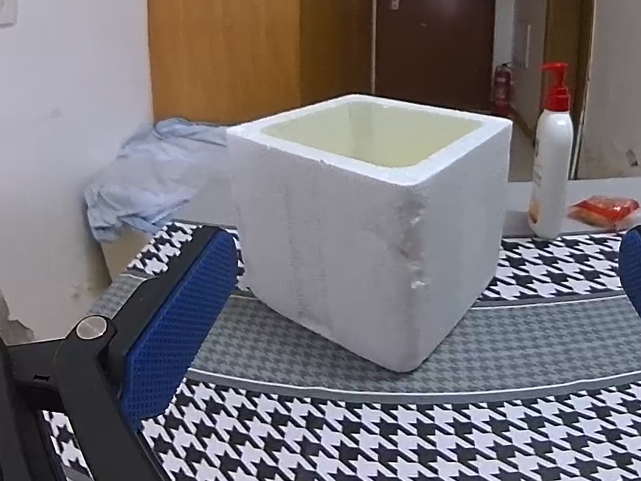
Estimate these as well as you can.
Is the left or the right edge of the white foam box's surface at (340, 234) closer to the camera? Right
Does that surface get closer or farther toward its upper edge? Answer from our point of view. Closer
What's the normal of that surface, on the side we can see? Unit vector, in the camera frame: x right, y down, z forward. (-0.65, 0.41, -0.64)
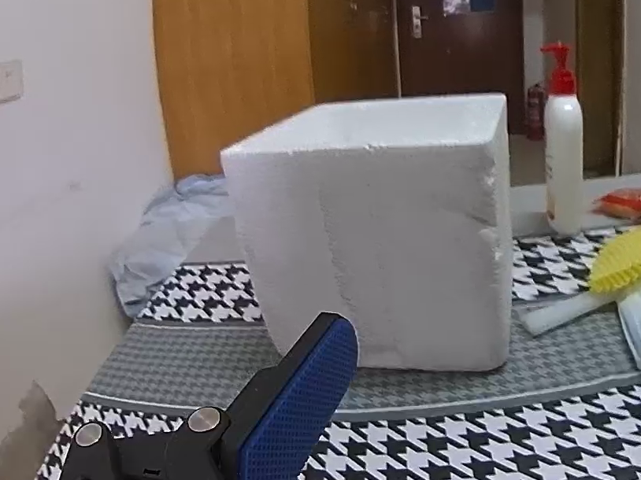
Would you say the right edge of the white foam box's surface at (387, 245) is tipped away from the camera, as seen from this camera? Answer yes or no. No
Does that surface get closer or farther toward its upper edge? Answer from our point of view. Closer
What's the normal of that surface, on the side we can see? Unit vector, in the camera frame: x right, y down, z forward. (-0.37, 0.43, -0.82)
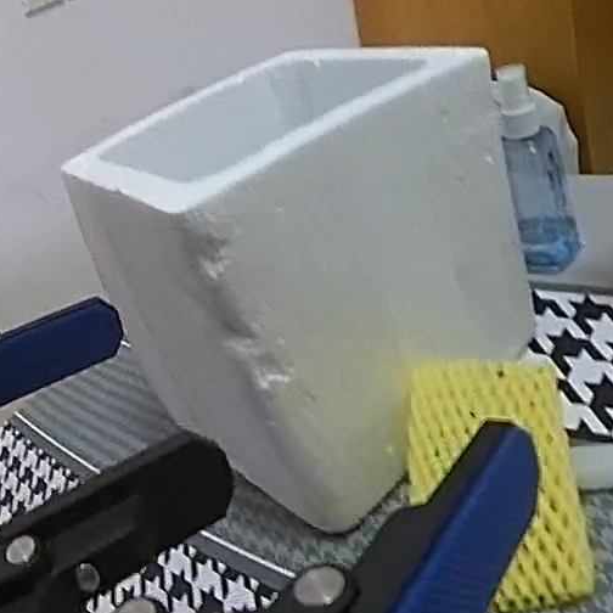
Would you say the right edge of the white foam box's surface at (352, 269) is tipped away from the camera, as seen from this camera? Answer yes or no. Yes
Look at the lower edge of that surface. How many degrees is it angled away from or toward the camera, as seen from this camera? 12 deg away
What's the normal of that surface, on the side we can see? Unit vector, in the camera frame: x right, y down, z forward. (0.58, 0.19, -0.79)
